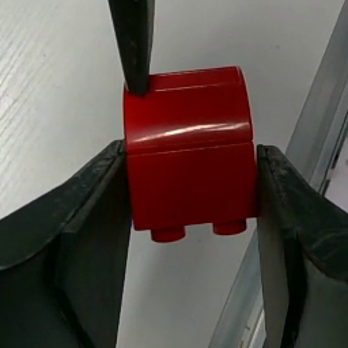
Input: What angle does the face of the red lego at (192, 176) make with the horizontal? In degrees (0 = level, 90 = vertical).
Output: 25 degrees.
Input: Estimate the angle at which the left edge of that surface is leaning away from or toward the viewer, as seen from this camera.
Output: Toward by 4 degrees.
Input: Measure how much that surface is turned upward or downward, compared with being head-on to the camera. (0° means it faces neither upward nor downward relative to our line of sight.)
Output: Down by 15 degrees.
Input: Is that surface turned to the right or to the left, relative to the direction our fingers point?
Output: Right.
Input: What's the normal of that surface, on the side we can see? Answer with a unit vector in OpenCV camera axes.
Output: (0.04, 0.25, -0.97)
